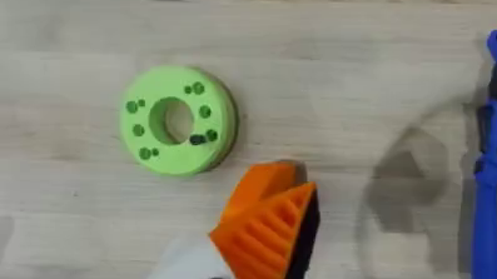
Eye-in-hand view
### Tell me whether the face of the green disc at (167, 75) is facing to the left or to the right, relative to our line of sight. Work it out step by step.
Normal (right, down, forward): x=-0.39, y=-0.01, z=-0.92
Result: left

